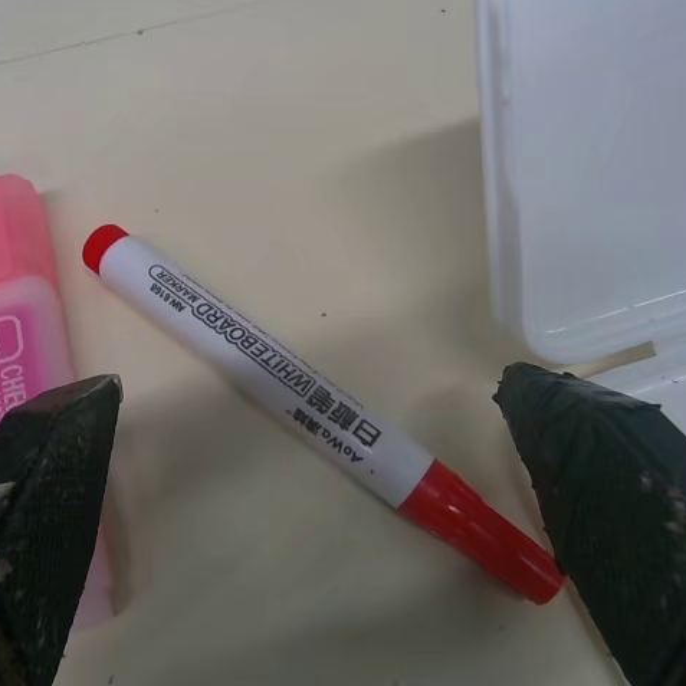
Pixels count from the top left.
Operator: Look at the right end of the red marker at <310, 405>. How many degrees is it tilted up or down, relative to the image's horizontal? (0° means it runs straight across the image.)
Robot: 38 degrees down.
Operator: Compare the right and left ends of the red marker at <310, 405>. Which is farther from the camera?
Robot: Left.
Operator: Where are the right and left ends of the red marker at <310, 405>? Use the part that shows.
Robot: <557, 595> and <89, 235>
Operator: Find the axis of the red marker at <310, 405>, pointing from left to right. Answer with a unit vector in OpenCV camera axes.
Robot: x=0.80, y=0.58, z=-0.17
